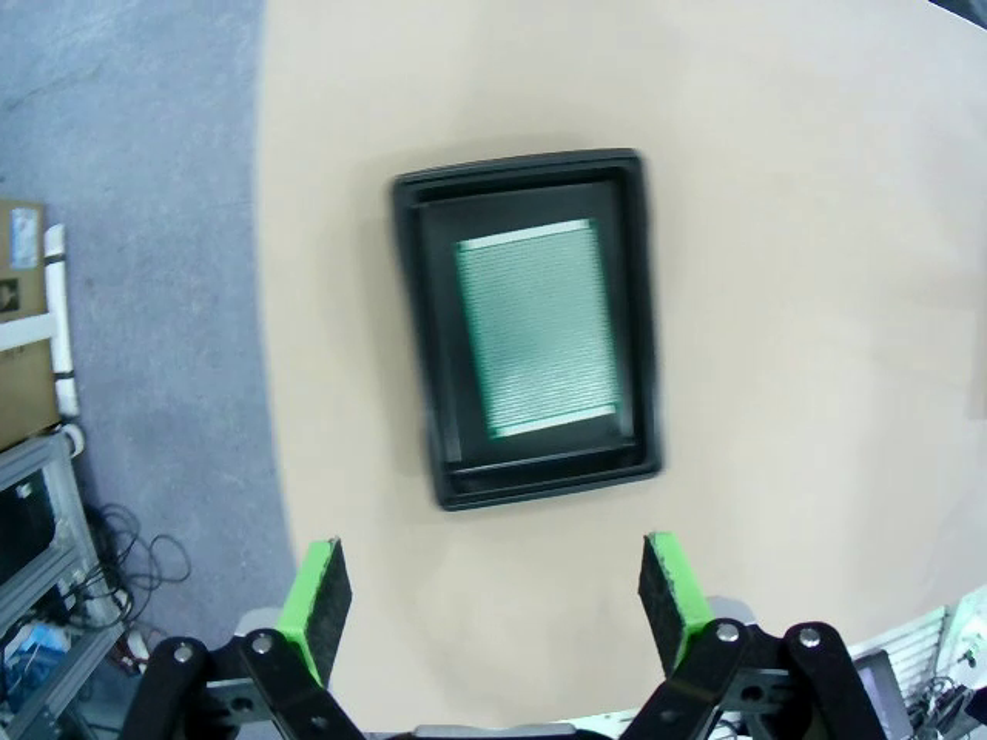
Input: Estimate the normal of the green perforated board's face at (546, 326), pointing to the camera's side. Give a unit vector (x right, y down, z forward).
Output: (0.06, 0.20, -0.98)
